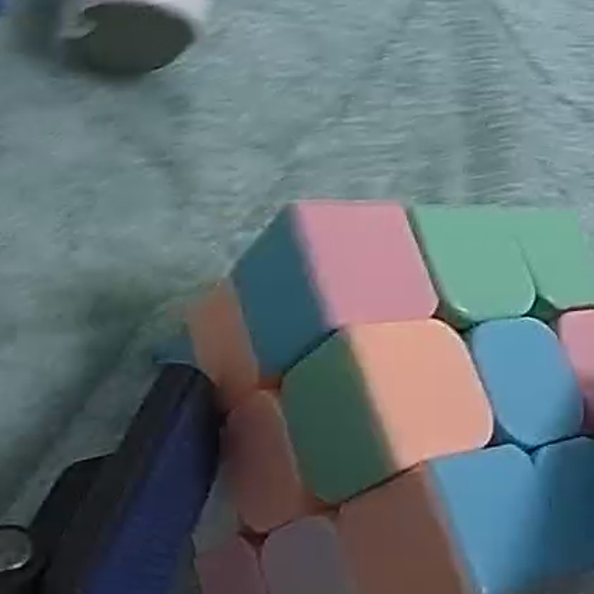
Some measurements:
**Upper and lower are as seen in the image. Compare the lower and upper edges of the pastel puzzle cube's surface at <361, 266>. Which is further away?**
upper

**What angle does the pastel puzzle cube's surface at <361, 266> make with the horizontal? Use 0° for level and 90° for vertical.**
22 deg

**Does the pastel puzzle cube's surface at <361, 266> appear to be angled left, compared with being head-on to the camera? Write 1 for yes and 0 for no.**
0

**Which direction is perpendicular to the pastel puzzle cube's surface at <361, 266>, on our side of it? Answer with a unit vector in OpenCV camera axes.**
[0.36, -0.54, -0.76]

